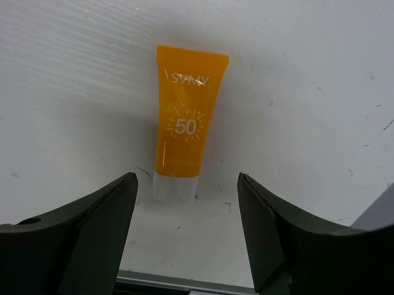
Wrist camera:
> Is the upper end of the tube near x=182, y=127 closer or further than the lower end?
Closer.
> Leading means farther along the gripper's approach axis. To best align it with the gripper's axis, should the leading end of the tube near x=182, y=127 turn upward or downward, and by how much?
Turn it 68 degrees downward.
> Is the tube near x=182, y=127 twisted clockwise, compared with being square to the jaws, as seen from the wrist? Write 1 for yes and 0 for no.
1
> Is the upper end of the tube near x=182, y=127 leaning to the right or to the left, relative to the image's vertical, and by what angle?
8 degrees to the right.
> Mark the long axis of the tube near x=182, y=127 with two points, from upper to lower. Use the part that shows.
x=193, y=49 and x=172, y=202
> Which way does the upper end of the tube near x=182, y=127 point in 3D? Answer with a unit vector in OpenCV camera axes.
x=0.15, y=-0.88, z=-0.46
